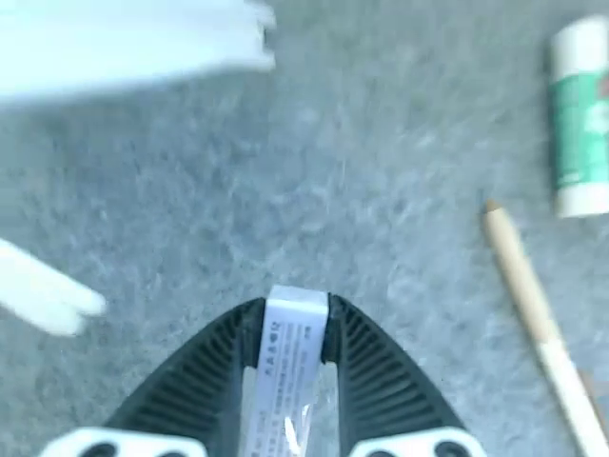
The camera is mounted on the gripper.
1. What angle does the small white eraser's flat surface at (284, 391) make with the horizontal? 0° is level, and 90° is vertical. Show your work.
Normal (right, down, forward): x=0.00, y=0.18, z=-0.98
Up: x=-0.07, y=-0.04, z=-1.00
Result: 13°
